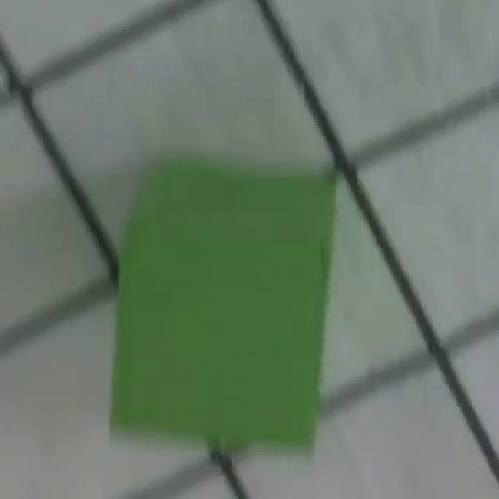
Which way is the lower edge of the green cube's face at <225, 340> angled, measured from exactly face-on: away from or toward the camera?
Away from the camera.
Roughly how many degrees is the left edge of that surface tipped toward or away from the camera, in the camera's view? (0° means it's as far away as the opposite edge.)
Away from the camera by 6 degrees.
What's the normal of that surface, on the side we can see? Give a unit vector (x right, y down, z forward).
(-0.08, 0.34, -0.94)
